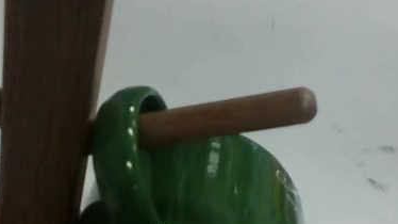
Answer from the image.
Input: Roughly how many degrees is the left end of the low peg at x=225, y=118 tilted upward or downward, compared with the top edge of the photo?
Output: Downward by 9 degrees.
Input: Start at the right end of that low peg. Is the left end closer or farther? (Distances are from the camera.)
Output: Farther.
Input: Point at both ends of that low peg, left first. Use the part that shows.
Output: x=138, y=131 and x=316, y=104
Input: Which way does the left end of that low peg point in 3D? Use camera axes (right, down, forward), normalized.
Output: [-0.92, 0.14, 0.35]
